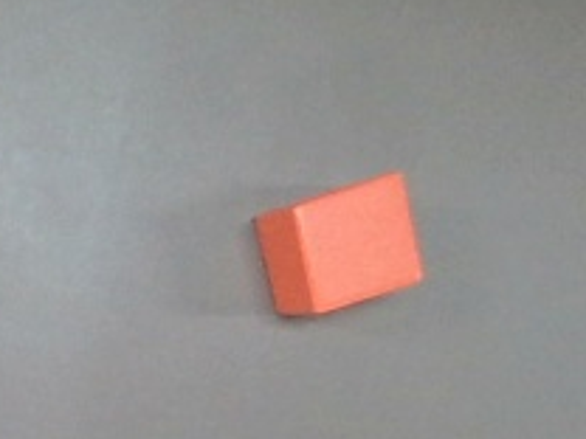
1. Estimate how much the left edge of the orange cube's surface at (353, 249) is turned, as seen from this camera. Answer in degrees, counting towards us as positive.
22
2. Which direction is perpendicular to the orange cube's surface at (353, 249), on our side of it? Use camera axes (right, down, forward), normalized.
x=0.33, y=0.00, z=-0.94
